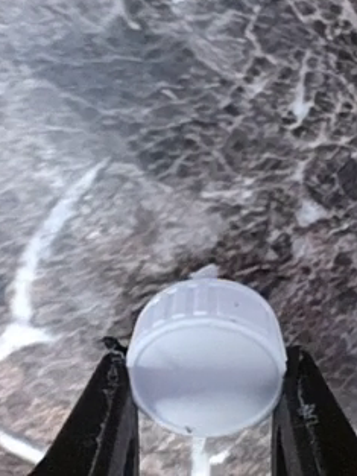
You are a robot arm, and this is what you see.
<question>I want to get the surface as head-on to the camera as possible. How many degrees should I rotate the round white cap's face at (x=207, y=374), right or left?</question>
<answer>turn it 4 deg right</answer>
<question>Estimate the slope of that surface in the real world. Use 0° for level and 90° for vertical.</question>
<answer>2 deg</answer>
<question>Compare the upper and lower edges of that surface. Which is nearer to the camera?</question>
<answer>upper</answer>
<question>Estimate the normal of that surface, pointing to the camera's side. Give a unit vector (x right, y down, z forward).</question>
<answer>[-0.10, 0.38, -0.92]</answer>
